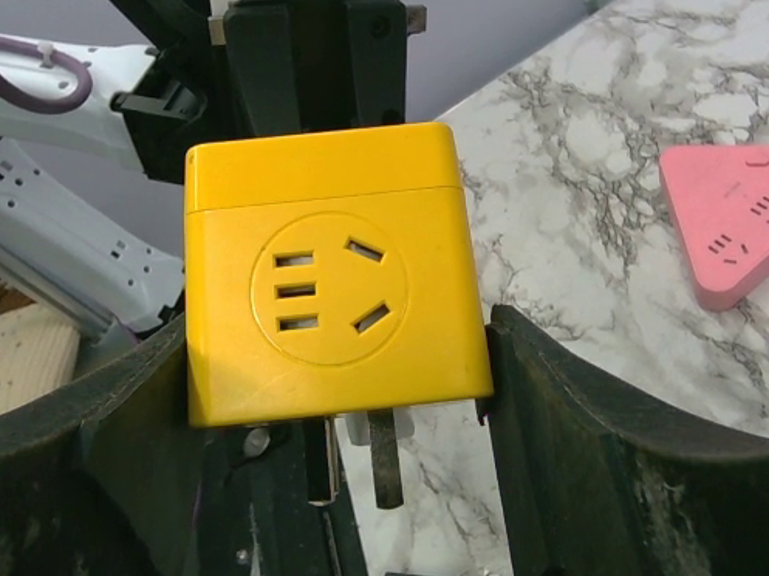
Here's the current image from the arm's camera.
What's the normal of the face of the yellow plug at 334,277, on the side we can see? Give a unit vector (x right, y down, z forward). x=0.01, y=-0.25, z=-0.97
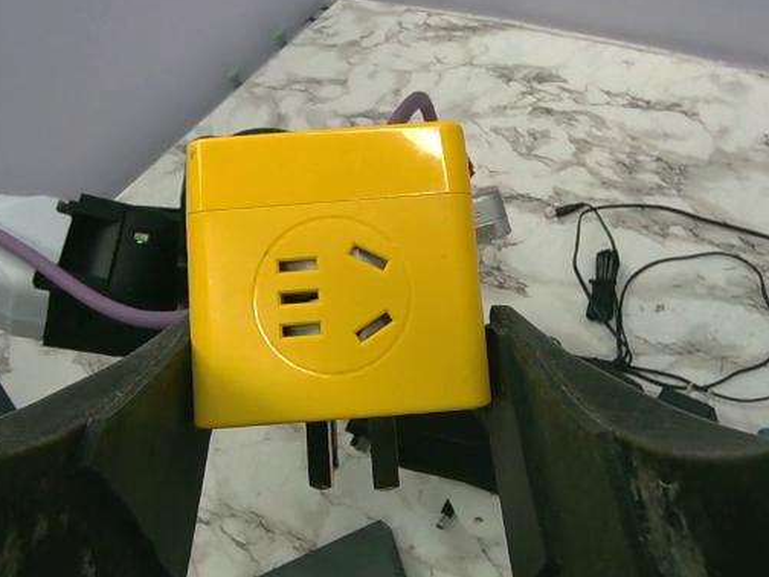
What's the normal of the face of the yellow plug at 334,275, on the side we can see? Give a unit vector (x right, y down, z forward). x=0.02, y=-0.07, z=-1.00
